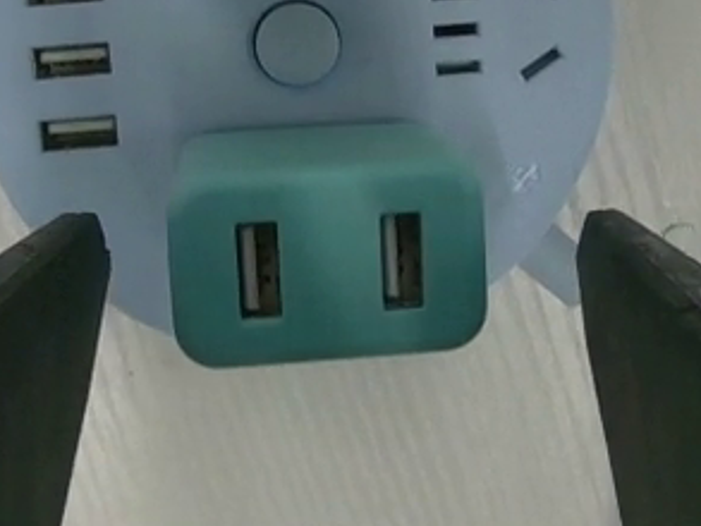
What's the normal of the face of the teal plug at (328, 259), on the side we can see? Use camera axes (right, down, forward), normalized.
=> x=0.08, y=0.24, z=-0.97
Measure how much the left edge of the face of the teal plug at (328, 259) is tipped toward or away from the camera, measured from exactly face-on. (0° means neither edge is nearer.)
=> 3° toward.
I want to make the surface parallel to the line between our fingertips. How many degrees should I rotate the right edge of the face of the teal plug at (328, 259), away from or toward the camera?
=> Turn it 4° toward the camera.
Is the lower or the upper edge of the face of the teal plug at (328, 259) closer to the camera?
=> Upper.
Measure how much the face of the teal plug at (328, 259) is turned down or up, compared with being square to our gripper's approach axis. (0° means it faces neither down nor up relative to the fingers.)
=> 45° up.
